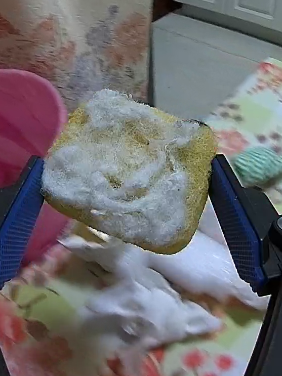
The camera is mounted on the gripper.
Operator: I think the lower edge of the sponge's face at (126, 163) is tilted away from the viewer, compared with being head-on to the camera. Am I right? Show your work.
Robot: Normal (right, down, forward): [-0.05, -0.39, -0.92]
Result: no
